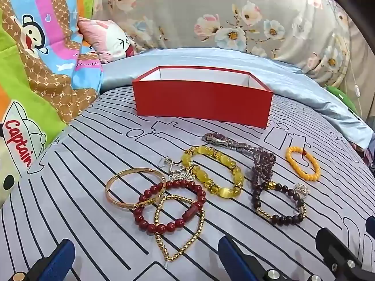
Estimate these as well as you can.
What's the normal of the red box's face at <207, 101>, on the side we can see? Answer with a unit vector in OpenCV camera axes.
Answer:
(-0.13, 0.54, -0.83)
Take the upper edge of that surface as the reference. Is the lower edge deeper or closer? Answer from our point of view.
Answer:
deeper
